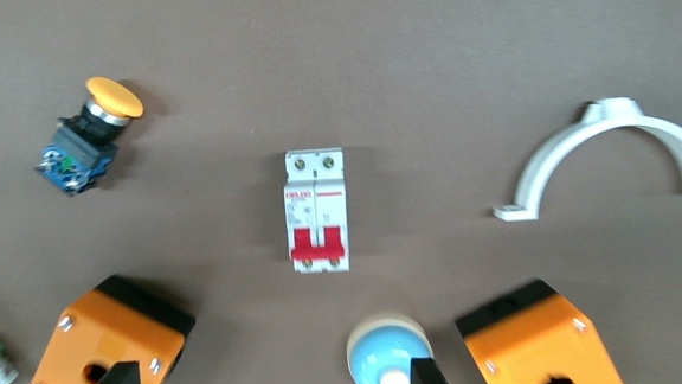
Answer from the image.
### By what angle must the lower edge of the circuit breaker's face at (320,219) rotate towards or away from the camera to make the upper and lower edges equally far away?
Turn it 5 degrees towards the camera.

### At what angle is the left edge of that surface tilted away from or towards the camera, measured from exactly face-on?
2 degrees away.

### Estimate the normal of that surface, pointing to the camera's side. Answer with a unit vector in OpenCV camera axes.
(0.00, 0.03, -1.00)

